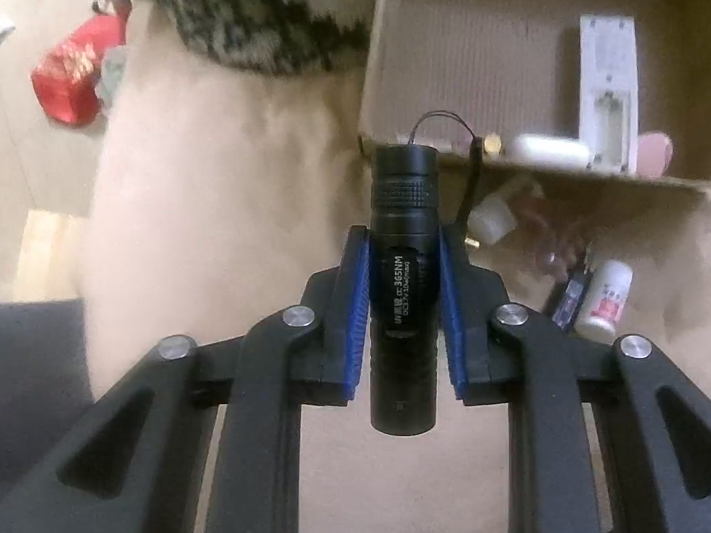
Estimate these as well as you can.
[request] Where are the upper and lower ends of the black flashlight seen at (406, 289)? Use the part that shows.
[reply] (407, 139) and (405, 436)
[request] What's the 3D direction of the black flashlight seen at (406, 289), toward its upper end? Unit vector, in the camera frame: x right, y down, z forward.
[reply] (0.01, -0.99, -0.14)
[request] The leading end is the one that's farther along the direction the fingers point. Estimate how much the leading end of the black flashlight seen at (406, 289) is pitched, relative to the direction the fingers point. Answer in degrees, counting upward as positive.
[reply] 63
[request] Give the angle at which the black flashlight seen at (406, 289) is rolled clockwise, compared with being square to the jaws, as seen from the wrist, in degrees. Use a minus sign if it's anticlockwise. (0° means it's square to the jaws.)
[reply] 0
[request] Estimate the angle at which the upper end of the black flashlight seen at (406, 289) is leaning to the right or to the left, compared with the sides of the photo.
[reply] 0 degrees.
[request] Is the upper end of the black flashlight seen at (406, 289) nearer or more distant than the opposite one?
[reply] Nearer.
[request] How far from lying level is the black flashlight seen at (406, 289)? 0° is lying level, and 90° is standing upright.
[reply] 20 degrees.
